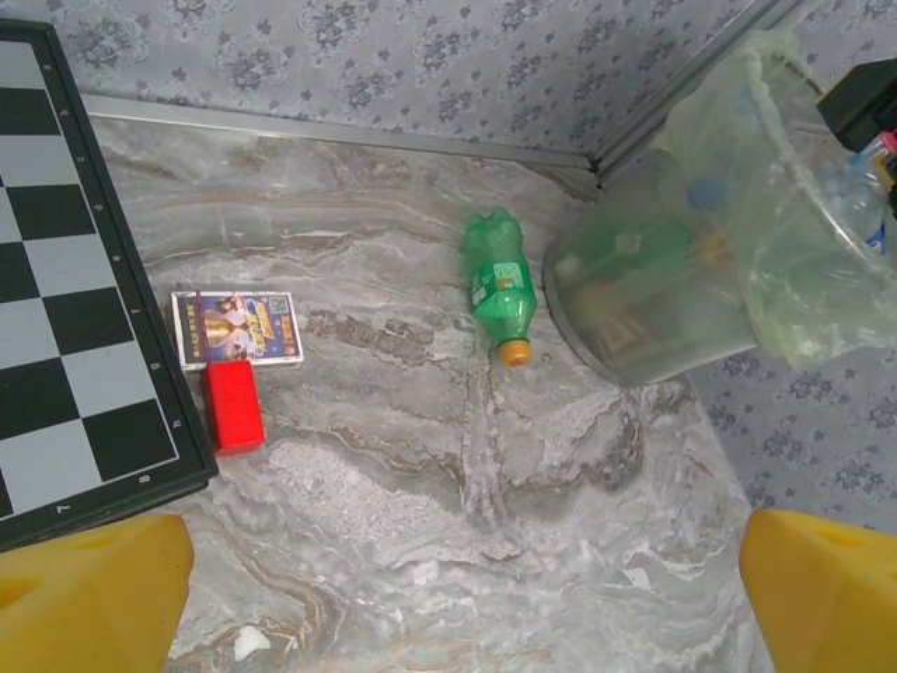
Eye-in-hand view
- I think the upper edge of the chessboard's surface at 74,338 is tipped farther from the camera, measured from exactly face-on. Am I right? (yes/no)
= Yes
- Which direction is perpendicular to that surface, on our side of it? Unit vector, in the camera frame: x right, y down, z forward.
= [0.50, -0.40, -0.77]
